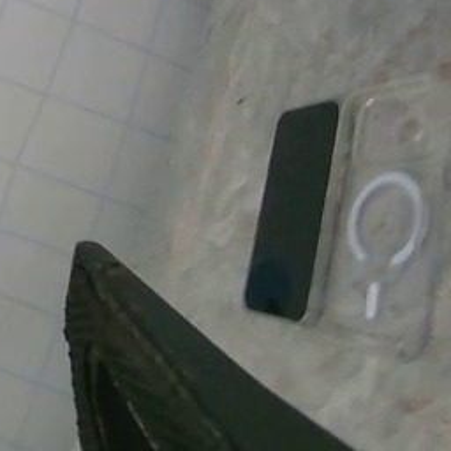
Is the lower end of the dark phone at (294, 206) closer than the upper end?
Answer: Yes
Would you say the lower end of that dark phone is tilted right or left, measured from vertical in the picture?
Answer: Left
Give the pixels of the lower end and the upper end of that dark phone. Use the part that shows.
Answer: (275, 317) and (311, 98)
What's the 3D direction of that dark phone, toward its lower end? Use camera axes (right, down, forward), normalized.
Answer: x=-0.22, y=0.96, z=-0.18
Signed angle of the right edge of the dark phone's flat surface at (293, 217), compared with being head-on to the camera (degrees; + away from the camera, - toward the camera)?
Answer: -56
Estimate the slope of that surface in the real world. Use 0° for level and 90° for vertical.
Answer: 1 degree
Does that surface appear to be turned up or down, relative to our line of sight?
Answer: Up
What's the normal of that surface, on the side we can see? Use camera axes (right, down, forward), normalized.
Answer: x=-0.83, y=-0.28, z=-0.48
